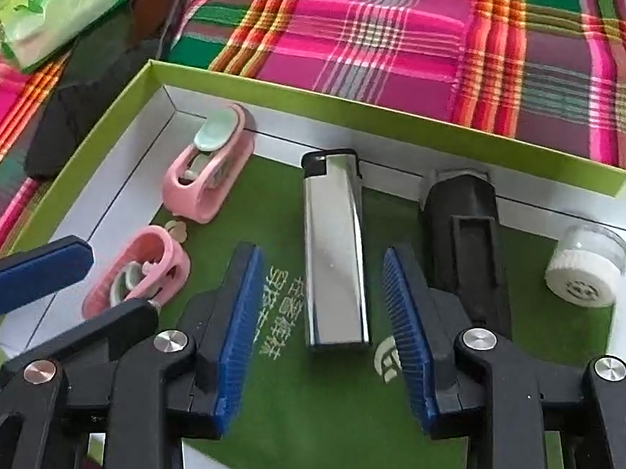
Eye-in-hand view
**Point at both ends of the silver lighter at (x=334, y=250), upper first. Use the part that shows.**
(x=328, y=149) and (x=340, y=350)

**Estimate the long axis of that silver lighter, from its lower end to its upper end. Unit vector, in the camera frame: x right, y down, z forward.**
[-0.03, -0.91, 0.41]

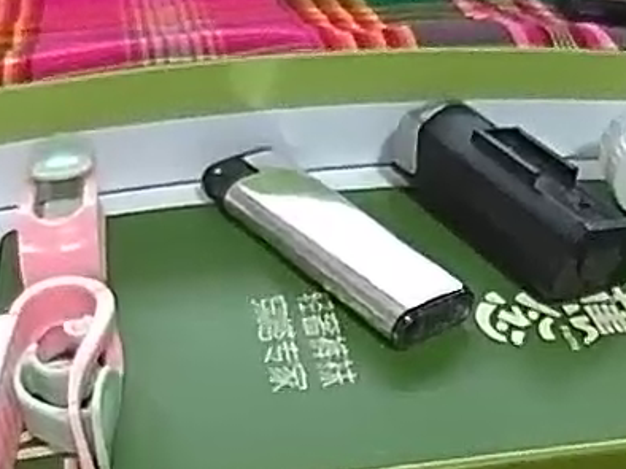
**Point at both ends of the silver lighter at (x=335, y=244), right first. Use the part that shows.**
(x=453, y=334) and (x=215, y=157)

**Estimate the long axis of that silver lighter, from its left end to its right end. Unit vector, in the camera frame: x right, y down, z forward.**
[0.60, 0.46, -0.66]

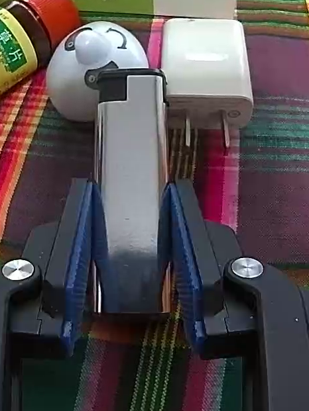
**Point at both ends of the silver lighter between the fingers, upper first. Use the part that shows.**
(x=130, y=69) and (x=132, y=316)

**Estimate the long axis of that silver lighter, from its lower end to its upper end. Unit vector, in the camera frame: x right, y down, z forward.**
[-0.03, -0.98, 0.18]

